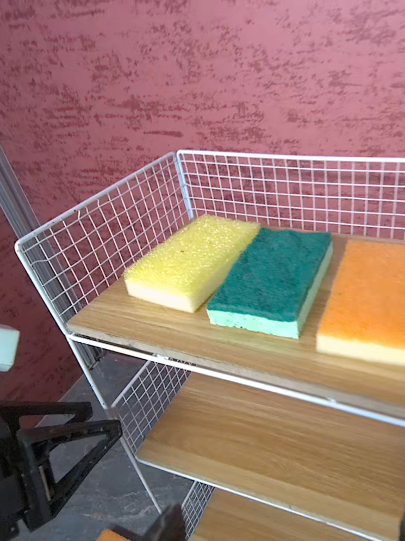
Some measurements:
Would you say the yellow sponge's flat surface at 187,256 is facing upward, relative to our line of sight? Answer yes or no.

Yes

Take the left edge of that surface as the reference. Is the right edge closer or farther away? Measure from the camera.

Closer

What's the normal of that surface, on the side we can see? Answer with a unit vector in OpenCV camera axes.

(-0.19, -0.85, -0.50)

